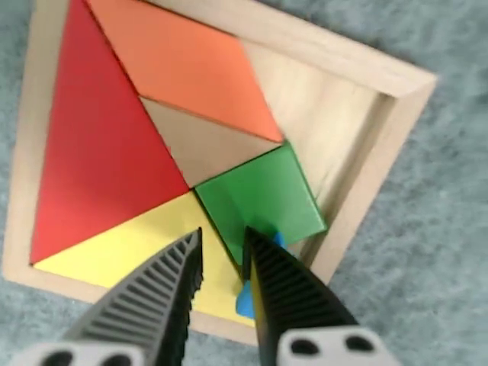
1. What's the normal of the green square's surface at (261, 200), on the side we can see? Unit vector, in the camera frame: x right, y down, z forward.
(0.04, 0.44, -0.90)
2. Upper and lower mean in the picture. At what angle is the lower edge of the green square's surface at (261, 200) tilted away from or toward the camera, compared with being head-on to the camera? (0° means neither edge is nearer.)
29° away.
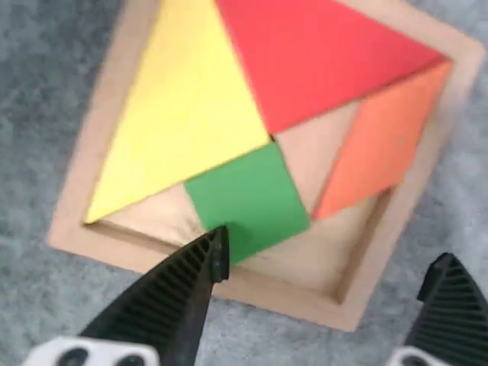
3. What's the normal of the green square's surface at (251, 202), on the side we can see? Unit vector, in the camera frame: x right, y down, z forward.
(0.13, 0.16, -0.98)
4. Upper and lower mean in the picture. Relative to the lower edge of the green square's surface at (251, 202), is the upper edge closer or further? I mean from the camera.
Closer.
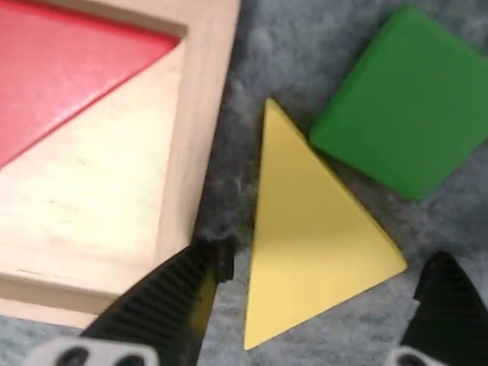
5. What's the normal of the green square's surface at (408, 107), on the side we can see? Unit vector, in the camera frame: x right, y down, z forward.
(-0.07, 0.52, -0.85)
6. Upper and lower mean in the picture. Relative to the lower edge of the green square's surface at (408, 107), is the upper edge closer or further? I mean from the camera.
Closer.
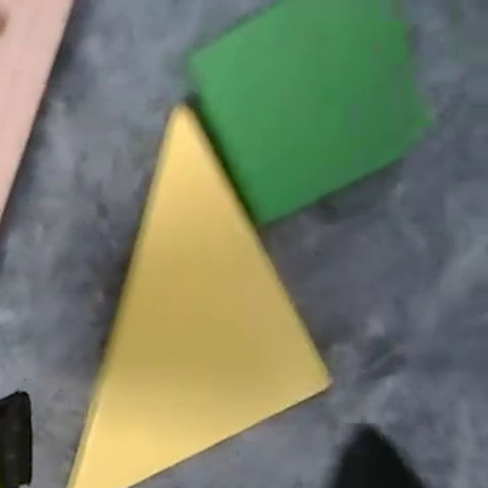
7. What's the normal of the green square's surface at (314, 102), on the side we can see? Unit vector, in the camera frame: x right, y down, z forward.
(0.32, 0.19, -0.93)
